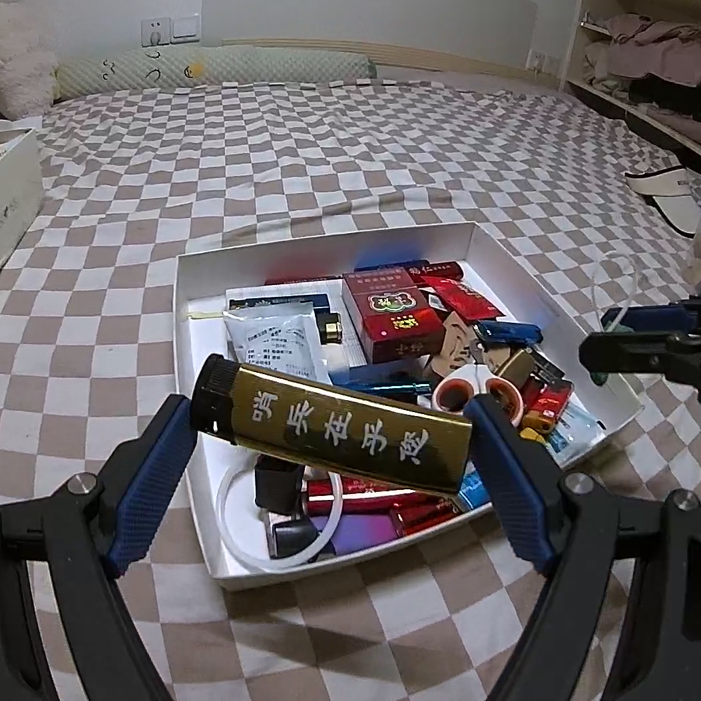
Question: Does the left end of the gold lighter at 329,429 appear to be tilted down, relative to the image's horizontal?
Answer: No

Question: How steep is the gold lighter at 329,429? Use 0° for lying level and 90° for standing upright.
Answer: 2°

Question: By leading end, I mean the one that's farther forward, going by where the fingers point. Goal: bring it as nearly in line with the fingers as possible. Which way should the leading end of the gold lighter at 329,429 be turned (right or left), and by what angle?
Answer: Turn it right by 75°

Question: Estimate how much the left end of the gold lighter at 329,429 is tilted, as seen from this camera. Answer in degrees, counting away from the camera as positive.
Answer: 7

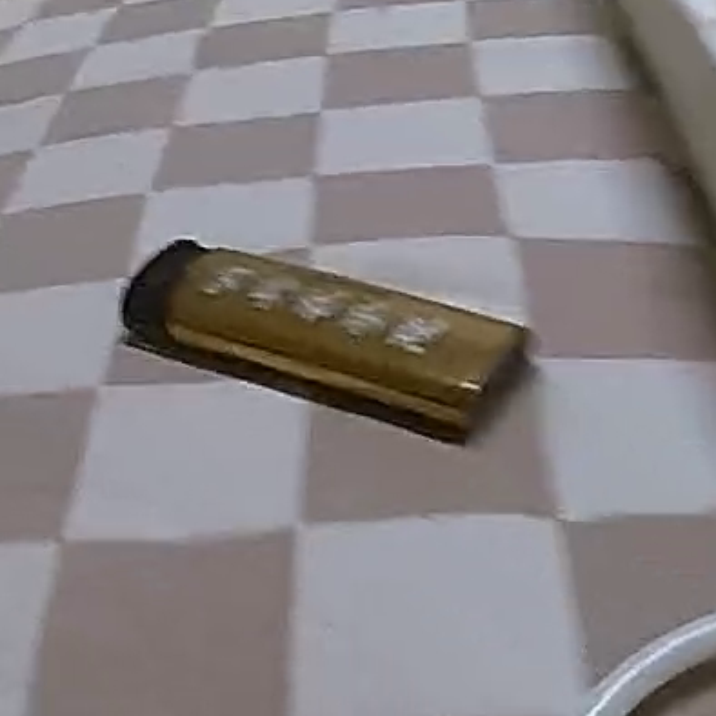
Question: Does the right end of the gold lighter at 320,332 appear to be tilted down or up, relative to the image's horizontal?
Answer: Down

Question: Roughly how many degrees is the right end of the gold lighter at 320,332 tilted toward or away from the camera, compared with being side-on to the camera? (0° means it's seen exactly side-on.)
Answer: Toward by 34°

